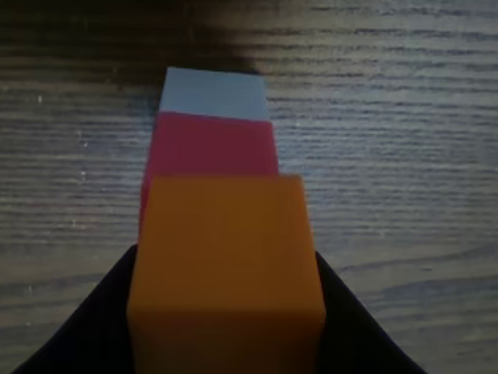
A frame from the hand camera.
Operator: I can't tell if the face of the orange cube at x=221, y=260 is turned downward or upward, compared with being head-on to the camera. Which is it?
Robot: up
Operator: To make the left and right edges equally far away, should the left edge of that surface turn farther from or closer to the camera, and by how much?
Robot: turn it farther from the camera by 4°
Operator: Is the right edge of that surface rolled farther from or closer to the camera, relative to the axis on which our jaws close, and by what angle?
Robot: farther by 2°
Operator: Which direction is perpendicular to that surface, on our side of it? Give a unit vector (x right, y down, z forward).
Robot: (0.10, -0.64, -0.76)
